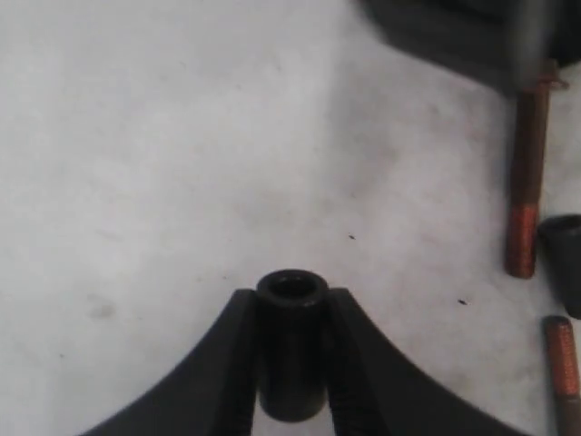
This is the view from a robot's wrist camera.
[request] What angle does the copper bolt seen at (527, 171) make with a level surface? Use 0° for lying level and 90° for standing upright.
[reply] 2 degrees.
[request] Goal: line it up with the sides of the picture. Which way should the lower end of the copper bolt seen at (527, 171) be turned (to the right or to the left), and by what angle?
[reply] Turn it 4 degrees right.
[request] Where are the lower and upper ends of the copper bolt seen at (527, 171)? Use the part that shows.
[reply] (519, 277) and (535, 61)
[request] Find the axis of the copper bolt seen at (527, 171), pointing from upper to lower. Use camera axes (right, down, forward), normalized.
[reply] [0.01, 0.98, 0.20]
